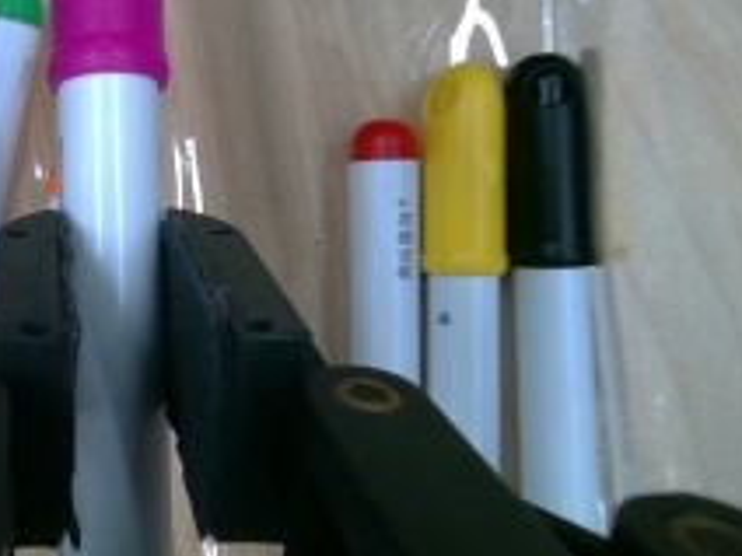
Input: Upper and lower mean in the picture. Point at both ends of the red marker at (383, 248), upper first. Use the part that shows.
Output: (382, 120) and (383, 377)
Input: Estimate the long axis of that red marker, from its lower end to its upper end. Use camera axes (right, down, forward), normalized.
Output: [0.01, -1.00, -0.09]
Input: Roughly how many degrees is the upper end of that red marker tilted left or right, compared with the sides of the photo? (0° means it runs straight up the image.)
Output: 0 degrees
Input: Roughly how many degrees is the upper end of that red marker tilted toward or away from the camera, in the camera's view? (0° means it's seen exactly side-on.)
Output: 3 degrees toward
